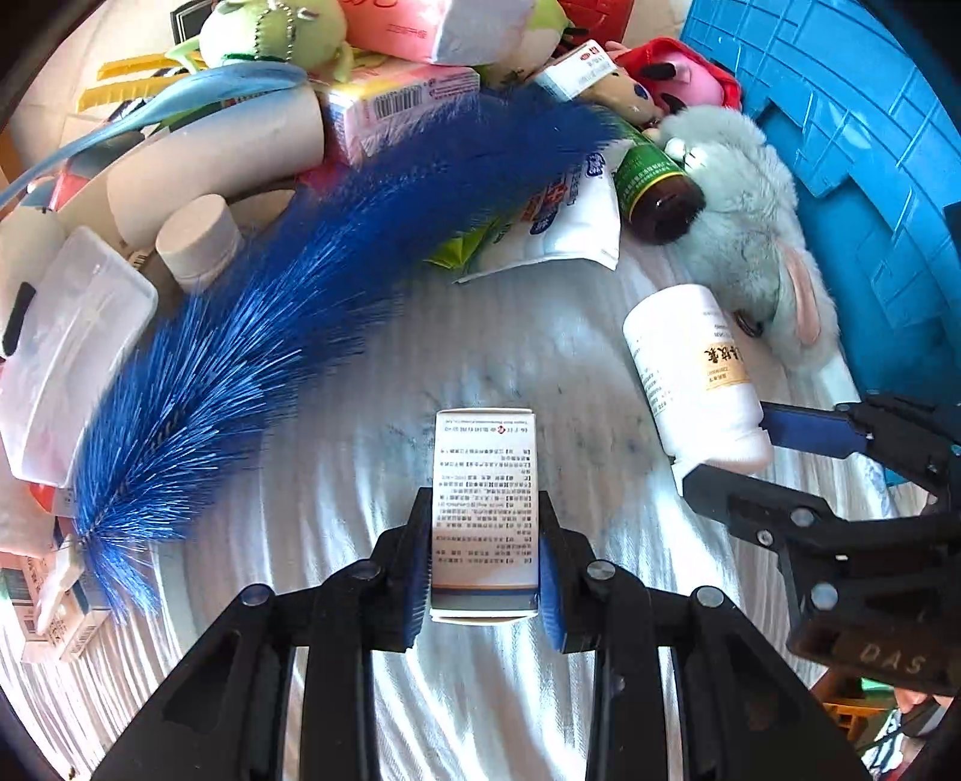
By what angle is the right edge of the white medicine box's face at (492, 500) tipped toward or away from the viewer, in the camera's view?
5 degrees away from the viewer
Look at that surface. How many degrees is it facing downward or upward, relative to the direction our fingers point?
41 degrees upward
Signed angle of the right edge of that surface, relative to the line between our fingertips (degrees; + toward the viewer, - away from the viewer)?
-2
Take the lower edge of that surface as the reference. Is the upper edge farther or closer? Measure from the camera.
farther
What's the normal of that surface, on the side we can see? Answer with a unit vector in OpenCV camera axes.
x=0.06, y=-0.47, z=-0.88
